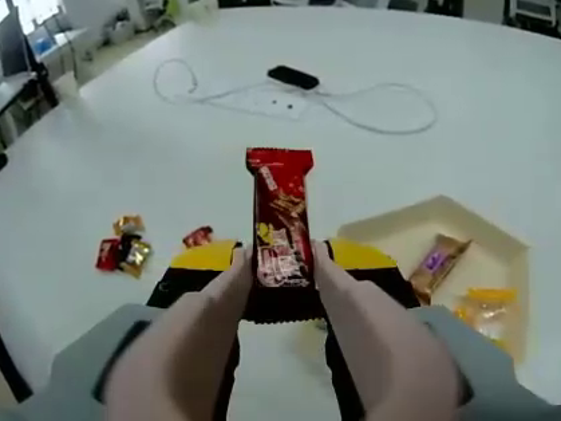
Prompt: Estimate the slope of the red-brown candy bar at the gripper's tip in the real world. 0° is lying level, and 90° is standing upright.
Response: 8 degrees.

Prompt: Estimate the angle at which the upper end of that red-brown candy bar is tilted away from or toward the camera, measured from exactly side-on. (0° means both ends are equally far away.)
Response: Away by 25 degrees.

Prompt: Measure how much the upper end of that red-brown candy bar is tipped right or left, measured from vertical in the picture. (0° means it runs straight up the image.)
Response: Left by 4 degrees.

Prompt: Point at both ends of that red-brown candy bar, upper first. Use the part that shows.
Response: (x=276, y=146) and (x=288, y=322)

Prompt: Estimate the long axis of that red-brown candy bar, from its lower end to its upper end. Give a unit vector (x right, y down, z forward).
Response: (-0.05, -0.88, 0.47)

